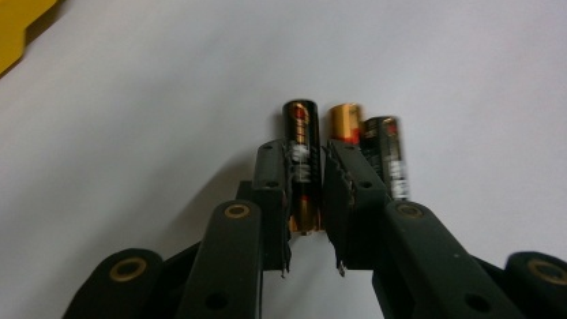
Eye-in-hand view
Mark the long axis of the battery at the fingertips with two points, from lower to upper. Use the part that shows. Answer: (307, 233) and (301, 99)
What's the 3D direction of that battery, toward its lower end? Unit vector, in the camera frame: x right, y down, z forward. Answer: (0.03, 0.98, -0.18)
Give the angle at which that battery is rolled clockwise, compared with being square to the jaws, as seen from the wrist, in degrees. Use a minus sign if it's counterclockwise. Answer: -2
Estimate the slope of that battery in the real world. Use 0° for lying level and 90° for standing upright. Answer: 2°
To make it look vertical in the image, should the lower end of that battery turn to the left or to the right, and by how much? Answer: Turn it 2° left
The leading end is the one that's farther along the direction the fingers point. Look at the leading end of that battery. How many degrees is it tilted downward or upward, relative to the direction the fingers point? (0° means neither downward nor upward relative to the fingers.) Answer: 61° up
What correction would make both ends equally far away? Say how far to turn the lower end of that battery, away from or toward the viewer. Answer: Turn it 9° away from the viewer
